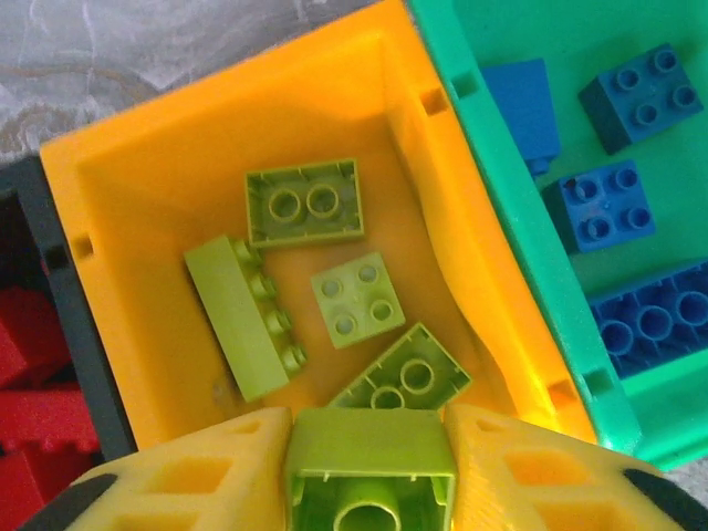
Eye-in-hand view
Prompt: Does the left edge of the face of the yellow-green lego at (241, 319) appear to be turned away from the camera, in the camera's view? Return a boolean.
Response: true

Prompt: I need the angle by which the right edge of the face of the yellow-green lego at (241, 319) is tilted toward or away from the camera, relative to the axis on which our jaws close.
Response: toward by 3°

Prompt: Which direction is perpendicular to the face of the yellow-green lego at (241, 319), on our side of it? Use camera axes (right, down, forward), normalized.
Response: x=-0.07, y=-0.04, z=-1.00

